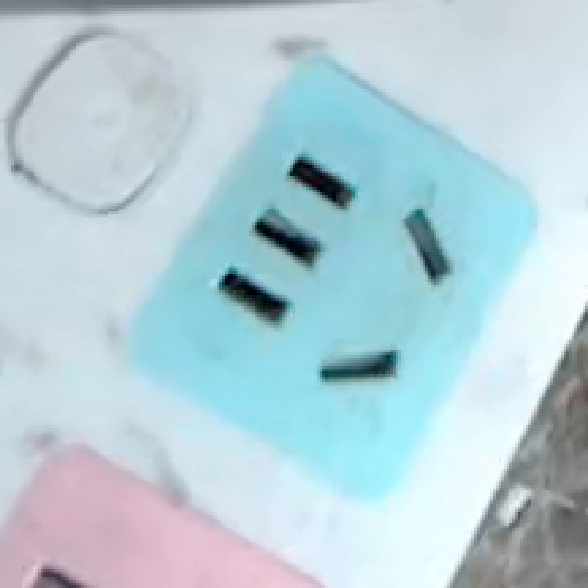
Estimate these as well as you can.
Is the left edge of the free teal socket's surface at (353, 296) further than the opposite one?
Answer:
No.
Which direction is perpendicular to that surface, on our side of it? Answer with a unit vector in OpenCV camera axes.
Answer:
x=0.24, y=-0.02, z=-0.97
